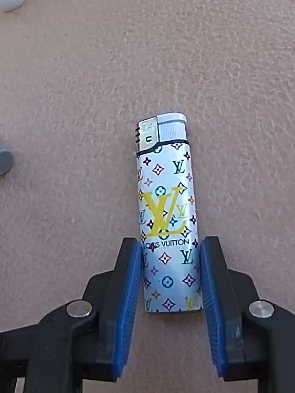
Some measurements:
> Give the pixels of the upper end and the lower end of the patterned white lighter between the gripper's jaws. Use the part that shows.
(162, 113) and (177, 312)
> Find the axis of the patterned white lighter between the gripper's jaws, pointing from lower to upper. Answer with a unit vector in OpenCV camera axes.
[-0.05, -0.96, 0.28]
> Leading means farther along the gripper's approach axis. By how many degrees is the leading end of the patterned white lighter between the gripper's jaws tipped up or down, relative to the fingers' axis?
53 deg up
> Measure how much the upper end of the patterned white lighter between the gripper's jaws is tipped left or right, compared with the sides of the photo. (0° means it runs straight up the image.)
4 deg left
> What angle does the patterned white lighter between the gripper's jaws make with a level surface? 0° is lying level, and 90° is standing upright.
3 deg
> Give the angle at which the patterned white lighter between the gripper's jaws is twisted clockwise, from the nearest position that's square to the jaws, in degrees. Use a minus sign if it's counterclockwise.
-5
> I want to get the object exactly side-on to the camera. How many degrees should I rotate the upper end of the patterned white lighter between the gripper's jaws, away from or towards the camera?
turn it 14 deg towards the camera
